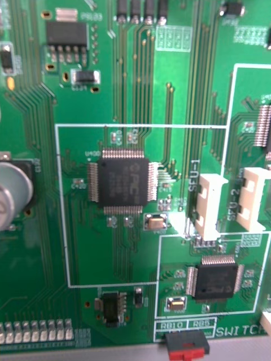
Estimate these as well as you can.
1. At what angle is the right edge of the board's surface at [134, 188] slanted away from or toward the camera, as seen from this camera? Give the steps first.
Normal (right, down, forward): x=0.09, y=0.28, z=-0.96
Result: Away from the camera by 5°.
